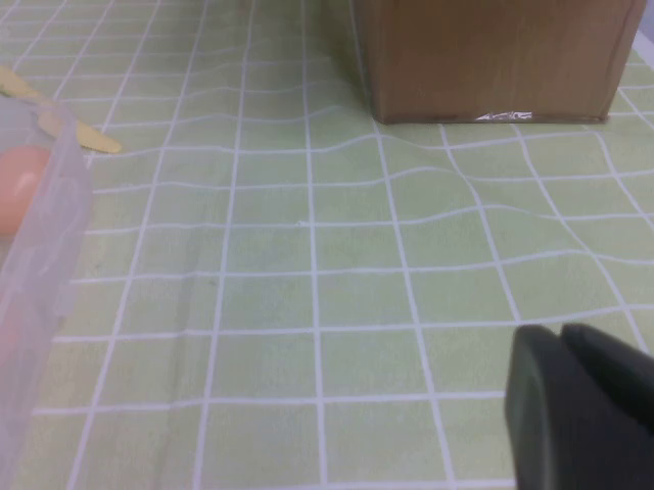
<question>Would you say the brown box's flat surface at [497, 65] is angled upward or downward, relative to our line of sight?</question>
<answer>Downward</answer>
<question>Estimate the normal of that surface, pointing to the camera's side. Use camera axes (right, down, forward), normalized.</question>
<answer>[0.00, 0.65, -0.76]</answer>
